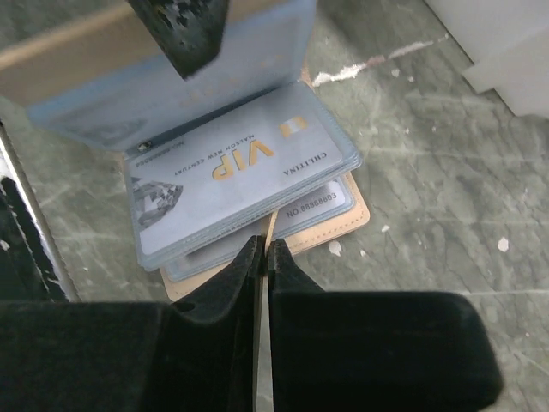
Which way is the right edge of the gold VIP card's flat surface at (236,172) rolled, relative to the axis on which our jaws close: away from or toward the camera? toward
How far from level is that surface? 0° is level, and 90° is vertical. 28°
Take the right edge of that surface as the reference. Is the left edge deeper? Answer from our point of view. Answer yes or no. yes
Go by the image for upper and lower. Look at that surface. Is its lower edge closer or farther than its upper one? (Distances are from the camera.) closer
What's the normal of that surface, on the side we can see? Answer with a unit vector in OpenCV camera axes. [-0.20, -0.33, -0.92]
